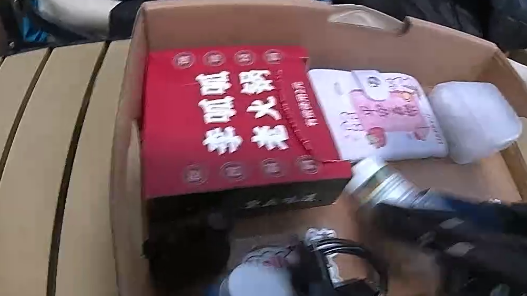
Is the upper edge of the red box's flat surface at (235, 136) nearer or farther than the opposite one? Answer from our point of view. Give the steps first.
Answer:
Normal (right, down, forward): (0.18, -0.57, -0.80)
Result: farther
